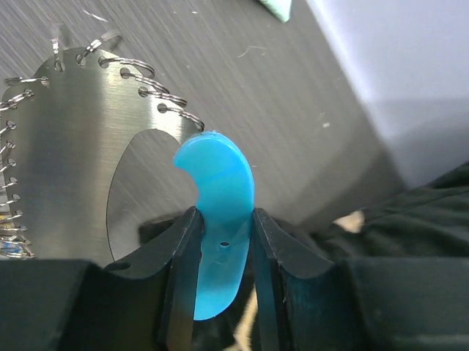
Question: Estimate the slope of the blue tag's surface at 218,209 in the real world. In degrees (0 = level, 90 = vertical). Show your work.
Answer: Normal (right, down, forward): (0.03, 0.41, -0.91)
Up: (0.50, -0.09, -0.86)
Result: 40 degrees

